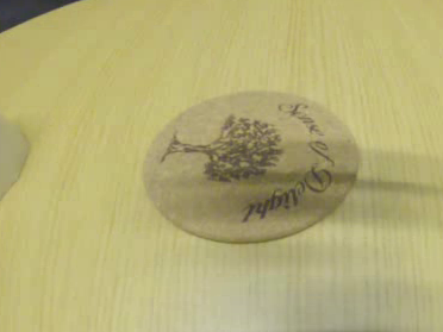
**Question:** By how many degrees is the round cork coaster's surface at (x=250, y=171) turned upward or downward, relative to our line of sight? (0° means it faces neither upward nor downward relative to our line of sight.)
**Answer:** Upward by 32°

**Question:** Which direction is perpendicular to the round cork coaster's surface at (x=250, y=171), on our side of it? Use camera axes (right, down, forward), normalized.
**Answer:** (-0.08, -0.55, -0.83)

